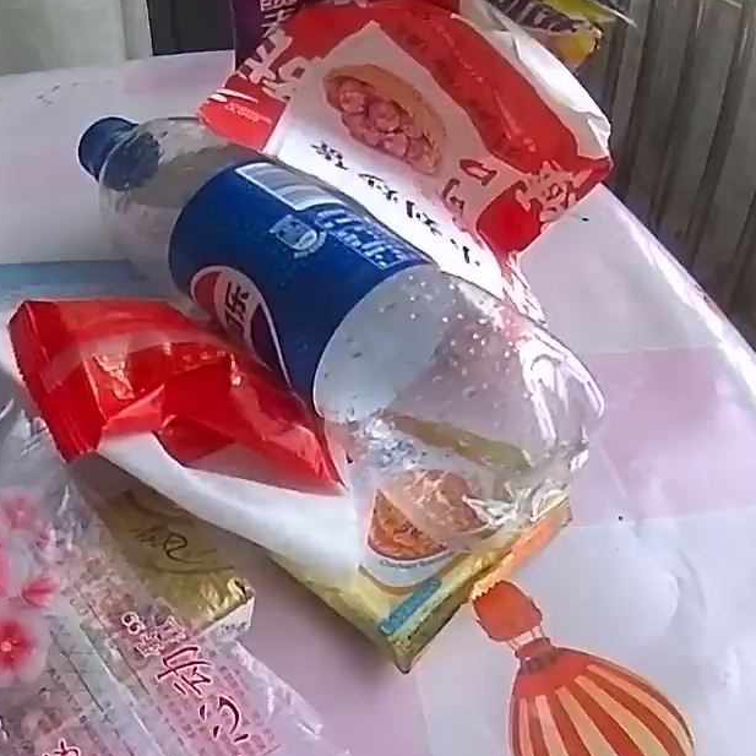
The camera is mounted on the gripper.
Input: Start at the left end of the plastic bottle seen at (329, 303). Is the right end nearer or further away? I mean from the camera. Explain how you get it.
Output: Ends: right (550, 503); left (88, 128)
Axis, left to right (right, down, forward): (0.68, 0.60, -0.42)
Result: Nearer.
